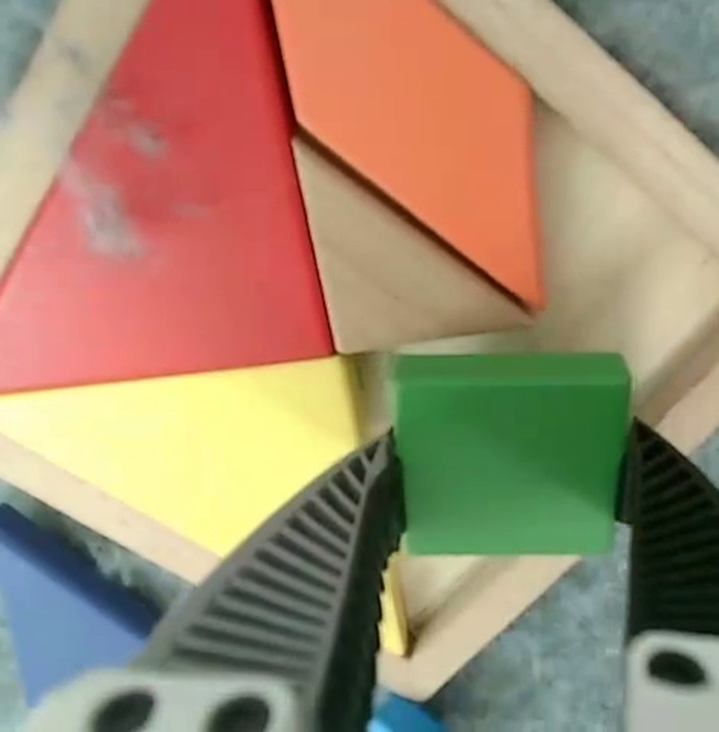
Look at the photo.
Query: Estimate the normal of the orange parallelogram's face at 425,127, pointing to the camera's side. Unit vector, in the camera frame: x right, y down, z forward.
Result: (-0.16, 0.40, -0.90)
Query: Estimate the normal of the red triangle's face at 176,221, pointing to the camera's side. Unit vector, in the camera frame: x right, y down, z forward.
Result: (-0.17, 0.39, -0.90)
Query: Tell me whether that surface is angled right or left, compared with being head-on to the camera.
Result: left
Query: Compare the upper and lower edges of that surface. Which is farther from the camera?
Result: the lower edge
